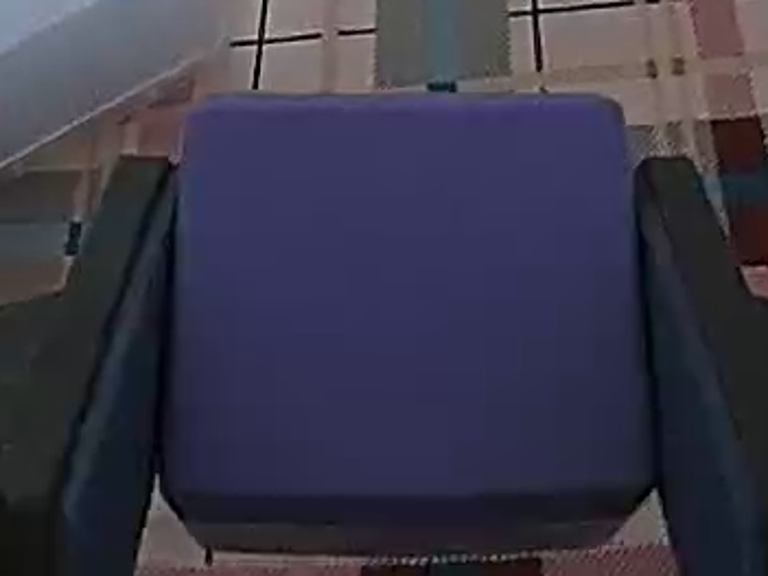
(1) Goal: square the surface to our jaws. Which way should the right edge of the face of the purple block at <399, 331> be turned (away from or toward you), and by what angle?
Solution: turn it 2 degrees toward me
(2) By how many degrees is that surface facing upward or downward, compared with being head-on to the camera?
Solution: 17 degrees upward
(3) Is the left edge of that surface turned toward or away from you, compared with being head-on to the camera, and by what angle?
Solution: 3 degrees toward me
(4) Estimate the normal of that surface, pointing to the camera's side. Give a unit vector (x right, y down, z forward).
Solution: x=0.03, y=-0.32, z=-0.95
